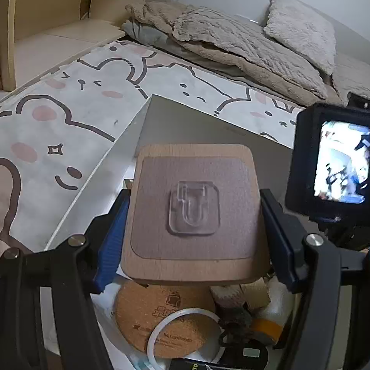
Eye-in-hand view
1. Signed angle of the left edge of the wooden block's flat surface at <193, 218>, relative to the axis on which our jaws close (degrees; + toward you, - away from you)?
0
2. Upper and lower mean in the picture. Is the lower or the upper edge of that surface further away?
Upper.
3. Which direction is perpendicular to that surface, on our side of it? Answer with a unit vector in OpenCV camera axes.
[-0.02, -0.47, -0.88]
